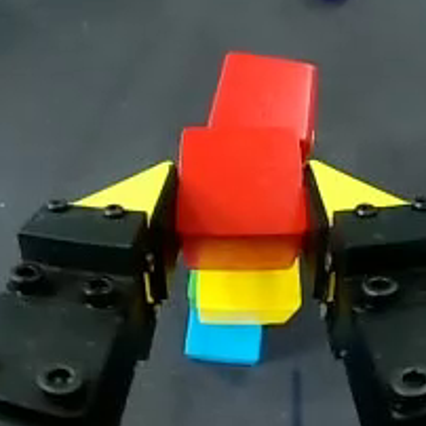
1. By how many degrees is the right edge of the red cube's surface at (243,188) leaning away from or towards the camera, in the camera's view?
0 degrees
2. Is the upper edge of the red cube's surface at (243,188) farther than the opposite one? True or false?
true
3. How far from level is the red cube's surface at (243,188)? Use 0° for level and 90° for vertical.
6 degrees
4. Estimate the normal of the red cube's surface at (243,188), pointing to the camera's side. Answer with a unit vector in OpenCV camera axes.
[-0.05, -0.31, -0.95]
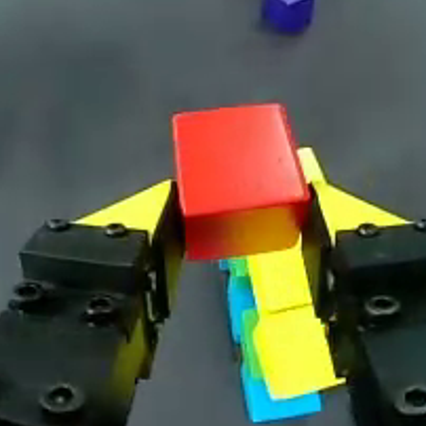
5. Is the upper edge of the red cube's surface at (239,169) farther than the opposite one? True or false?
true
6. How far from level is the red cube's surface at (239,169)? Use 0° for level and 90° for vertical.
3 degrees
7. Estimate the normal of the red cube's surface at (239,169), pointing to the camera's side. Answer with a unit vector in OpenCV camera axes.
[-0.03, -0.45, -0.89]
